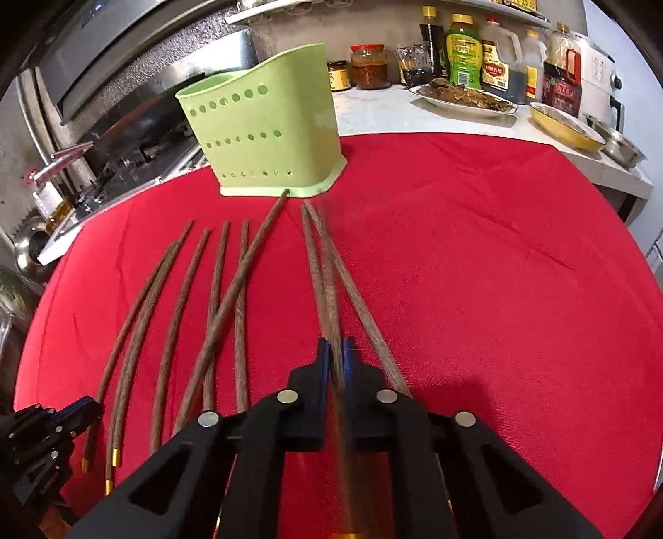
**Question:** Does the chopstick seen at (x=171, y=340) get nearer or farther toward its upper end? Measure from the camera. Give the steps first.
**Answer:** Ends: upper (x=208, y=229); lower (x=154, y=456)
Axis, lower to upper (right, down, forward): (-0.03, -0.77, 0.63)
Result: Farther

